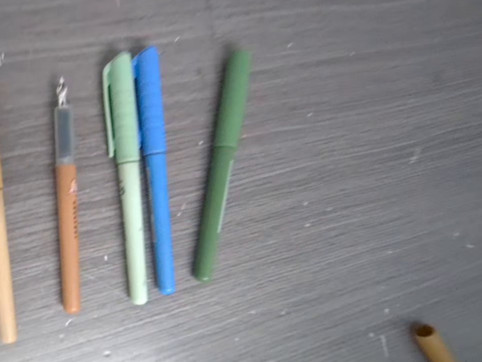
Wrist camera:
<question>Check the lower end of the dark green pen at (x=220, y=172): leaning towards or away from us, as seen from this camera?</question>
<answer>towards us</answer>
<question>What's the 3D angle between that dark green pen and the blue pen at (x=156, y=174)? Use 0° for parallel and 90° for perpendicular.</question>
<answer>18°</answer>
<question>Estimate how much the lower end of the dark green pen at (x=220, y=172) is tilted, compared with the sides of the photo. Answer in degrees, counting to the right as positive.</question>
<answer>-10</answer>
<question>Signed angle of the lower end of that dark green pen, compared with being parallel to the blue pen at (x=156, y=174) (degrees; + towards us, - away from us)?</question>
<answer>12</answer>
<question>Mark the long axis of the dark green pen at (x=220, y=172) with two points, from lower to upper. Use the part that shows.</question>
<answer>(x=200, y=281) and (x=241, y=49)</answer>
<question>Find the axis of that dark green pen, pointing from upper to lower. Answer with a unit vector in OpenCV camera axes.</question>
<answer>[-0.13, 0.98, -0.17]</answer>
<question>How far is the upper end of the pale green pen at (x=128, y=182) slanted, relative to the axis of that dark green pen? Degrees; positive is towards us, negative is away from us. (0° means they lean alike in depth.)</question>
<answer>7</answer>
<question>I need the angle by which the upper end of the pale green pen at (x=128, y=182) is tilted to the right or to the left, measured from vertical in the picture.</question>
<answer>to the left by 6°</answer>
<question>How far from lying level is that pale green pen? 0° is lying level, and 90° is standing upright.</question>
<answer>1°</answer>
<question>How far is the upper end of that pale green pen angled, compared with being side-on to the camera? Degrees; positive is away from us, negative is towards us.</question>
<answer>0</answer>
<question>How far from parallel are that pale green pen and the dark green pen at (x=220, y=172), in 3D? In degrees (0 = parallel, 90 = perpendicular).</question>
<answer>18°</answer>
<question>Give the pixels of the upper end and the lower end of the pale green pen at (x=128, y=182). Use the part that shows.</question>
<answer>(x=114, y=54) and (x=140, y=304)</answer>
